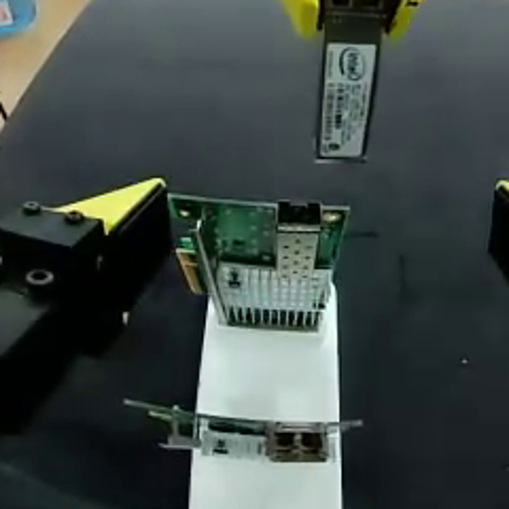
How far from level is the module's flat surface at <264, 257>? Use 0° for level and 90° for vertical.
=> 86 degrees
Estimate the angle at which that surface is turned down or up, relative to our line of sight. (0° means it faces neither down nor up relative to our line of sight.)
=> 60 degrees down
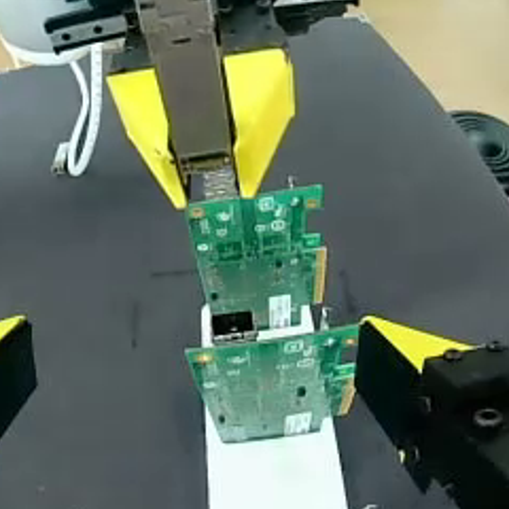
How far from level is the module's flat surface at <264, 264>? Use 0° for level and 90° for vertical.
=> 89 degrees
